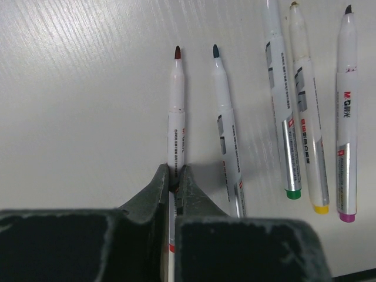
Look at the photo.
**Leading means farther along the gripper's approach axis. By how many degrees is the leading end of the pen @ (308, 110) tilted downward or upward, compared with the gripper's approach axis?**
57 degrees upward.

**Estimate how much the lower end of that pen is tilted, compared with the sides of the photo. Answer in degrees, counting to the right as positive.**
7

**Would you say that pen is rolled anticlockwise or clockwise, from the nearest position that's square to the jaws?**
Anticlockwise.

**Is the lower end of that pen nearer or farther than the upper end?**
Farther.

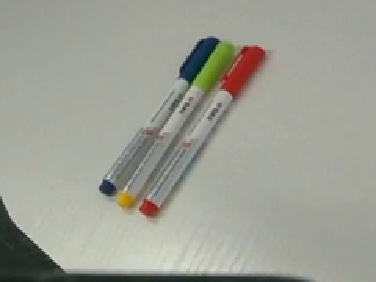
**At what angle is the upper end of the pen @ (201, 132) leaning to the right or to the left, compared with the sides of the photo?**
34 degrees to the right.

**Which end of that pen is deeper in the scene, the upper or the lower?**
The upper end.

